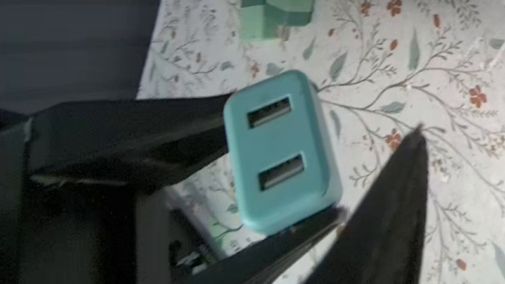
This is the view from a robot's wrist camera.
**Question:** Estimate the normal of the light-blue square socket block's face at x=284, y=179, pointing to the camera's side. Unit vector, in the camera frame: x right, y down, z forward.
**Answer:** x=-0.15, y=-0.16, z=-0.98

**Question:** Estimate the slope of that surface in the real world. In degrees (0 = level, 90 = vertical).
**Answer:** 56 degrees

